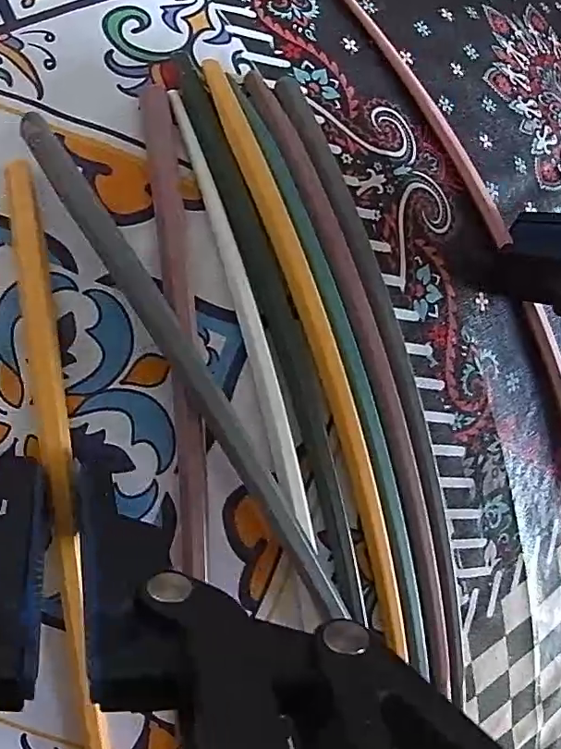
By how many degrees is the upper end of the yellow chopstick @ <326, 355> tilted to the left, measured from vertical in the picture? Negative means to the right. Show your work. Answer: Ends: upper <203, 61>; lower <399, 662>
Result: 18
